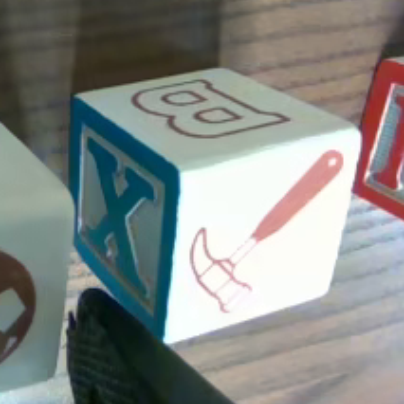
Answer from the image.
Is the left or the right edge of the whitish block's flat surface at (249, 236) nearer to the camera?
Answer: the left edge
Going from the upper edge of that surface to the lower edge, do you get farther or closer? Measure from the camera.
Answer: farther
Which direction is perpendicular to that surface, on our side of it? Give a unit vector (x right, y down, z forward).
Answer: (0.60, 0.45, -0.66)
